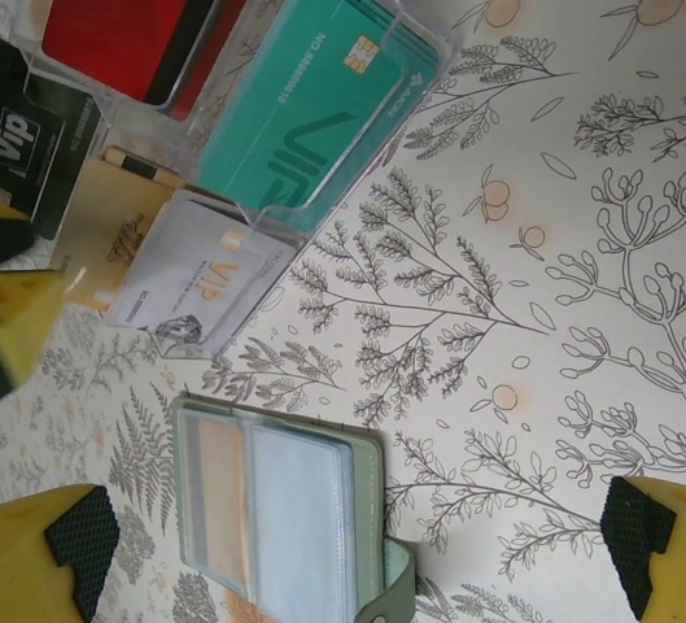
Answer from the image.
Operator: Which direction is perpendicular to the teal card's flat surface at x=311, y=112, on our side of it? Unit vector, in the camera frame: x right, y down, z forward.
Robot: [0.16, 0.74, -0.65]
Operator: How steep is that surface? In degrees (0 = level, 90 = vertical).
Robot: 65 deg.
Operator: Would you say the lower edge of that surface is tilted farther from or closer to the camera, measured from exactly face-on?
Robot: Farther.
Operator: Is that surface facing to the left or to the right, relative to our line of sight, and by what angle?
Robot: Right by 7 deg.
